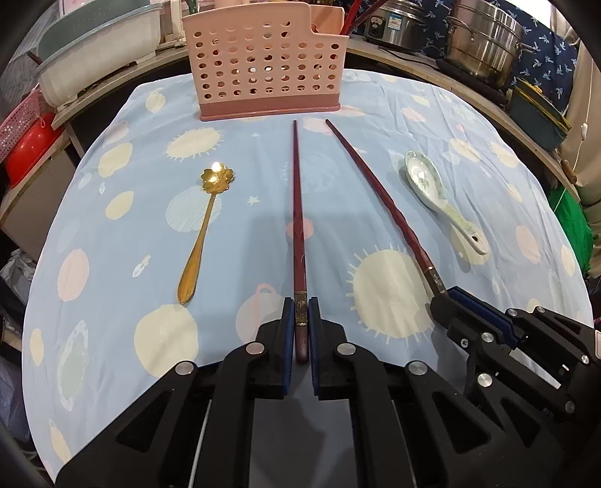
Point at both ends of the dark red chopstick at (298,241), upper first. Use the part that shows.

(295,120) and (302,363)

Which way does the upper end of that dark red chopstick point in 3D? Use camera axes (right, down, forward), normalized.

[-0.03, -0.83, 0.55]

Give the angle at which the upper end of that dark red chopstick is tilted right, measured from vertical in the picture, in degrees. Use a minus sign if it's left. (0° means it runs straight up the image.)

-2

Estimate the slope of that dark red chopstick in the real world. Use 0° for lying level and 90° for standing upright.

2°

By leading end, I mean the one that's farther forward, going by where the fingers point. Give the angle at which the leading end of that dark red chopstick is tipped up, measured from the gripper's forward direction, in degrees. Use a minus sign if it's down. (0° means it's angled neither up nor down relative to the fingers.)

41

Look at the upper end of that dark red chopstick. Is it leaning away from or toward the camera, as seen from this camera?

away

